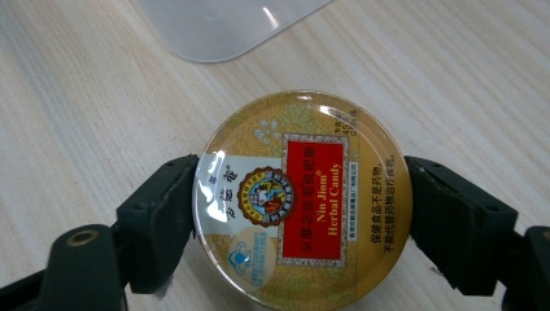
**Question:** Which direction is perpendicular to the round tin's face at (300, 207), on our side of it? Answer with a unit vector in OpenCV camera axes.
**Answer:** [0.06, -0.08, -1.00]

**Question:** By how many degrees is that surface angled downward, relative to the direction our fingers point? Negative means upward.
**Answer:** -23

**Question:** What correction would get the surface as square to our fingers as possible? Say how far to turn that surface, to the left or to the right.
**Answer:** Turn it 3 degrees to the left.

